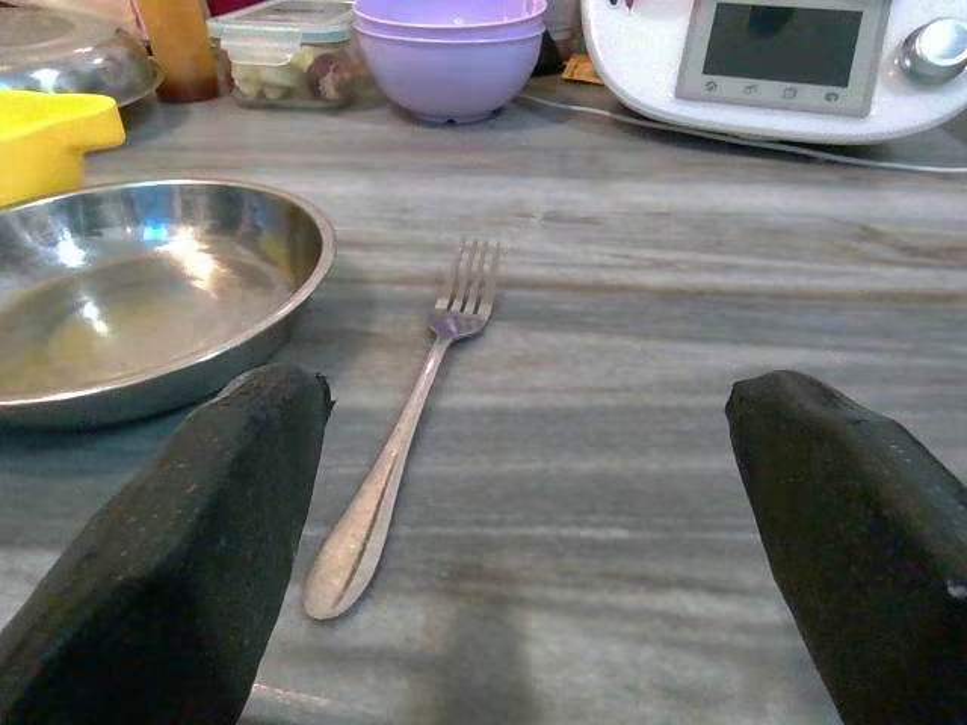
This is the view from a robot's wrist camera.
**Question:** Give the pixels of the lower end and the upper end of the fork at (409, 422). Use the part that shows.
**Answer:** (320, 621) and (491, 241)

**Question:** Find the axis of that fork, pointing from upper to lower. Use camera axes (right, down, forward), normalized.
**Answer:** (-0.22, 0.61, -0.76)

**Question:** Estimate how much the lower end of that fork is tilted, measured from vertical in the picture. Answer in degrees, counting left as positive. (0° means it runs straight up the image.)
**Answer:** 24

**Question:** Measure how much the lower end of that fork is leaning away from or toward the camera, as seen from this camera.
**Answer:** toward the camera by 47°

